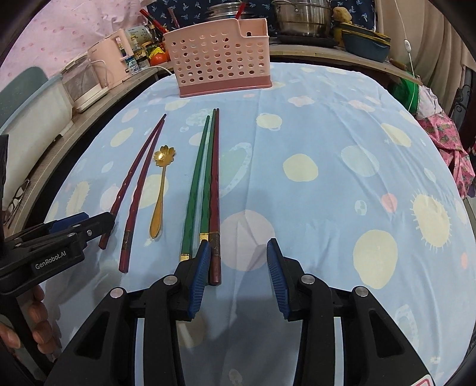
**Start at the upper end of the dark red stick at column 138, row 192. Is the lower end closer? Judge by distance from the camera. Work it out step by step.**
Ends: lower column 123, row 272; upper column 166, row 114
Axis, upper to lower (right, down, forward): [0.10, 0.79, -0.61]
Result: Yes

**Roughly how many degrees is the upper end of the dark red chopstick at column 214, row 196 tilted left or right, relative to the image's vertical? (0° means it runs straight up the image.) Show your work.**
Ends: upper column 217, row 108; lower column 216, row 285
Result: 0 degrees

